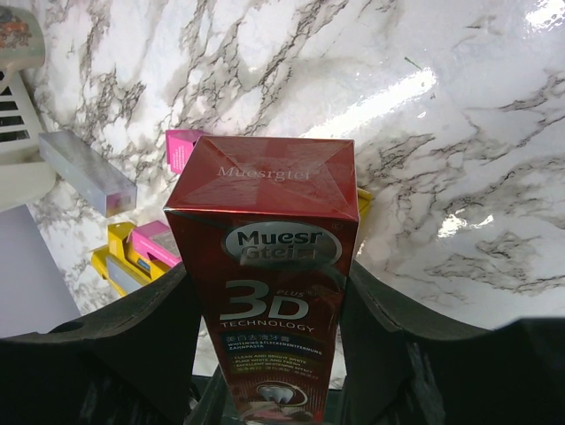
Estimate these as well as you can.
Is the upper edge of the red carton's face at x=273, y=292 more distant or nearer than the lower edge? nearer
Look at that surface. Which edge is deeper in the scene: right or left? left
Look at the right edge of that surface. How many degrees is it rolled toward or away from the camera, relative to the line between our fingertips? 5° toward
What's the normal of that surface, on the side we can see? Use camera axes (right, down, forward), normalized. [-0.09, 0.68, -0.73]
